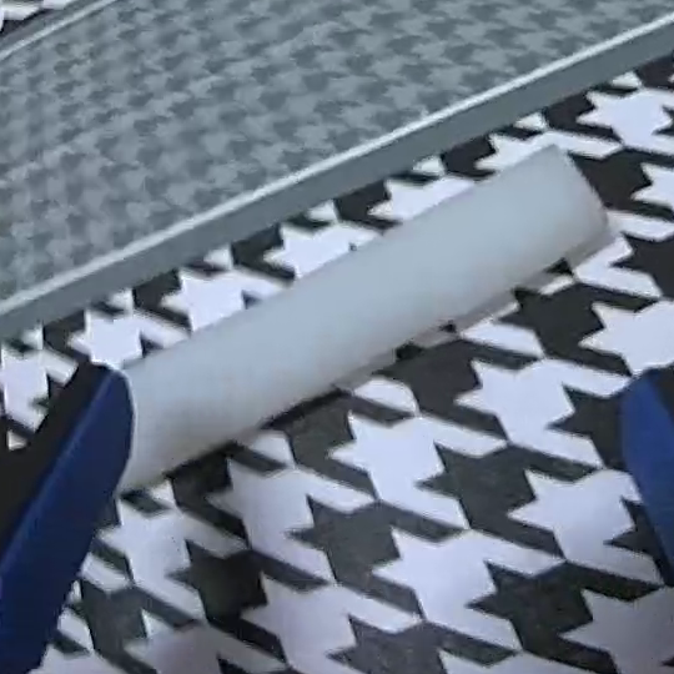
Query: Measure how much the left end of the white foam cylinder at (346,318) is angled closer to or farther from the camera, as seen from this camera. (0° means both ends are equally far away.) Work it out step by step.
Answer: Ends: left (102,450); right (585,176)
Axis, right to left (right, down, forward): x=-0.87, y=0.49, z=0.08
Result: 4° farther.
